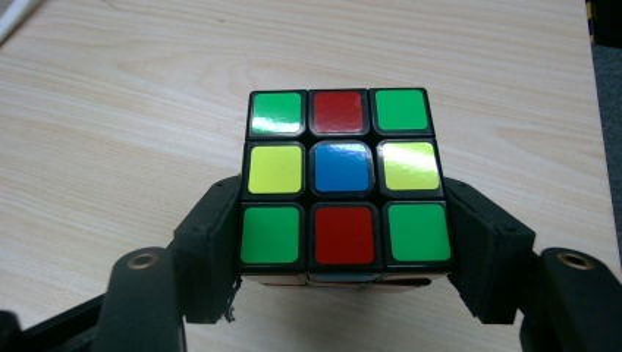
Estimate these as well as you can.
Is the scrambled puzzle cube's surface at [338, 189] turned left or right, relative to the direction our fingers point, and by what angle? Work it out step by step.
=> Normal (right, down, forward): (-0.03, -0.39, -0.92)
Fingers: (-0.01, -0.31, 0.95)
Result: 3 degrees left
